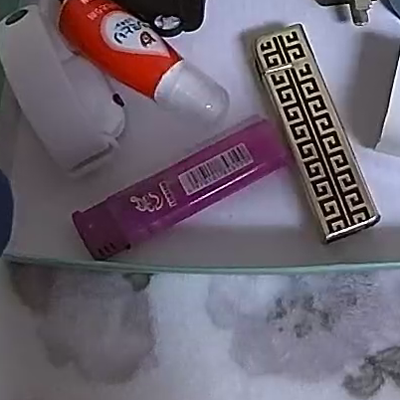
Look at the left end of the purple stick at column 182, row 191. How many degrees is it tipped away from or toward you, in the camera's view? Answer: Away from me by 2 degrees
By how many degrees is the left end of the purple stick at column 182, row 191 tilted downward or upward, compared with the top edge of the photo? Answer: Downward by 29 degrees
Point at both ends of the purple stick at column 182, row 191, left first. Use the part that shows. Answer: column 82, row 245 and column 280, row 135
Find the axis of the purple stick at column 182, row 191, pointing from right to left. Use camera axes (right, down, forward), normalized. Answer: (-0.87, 0.50, 0.02)
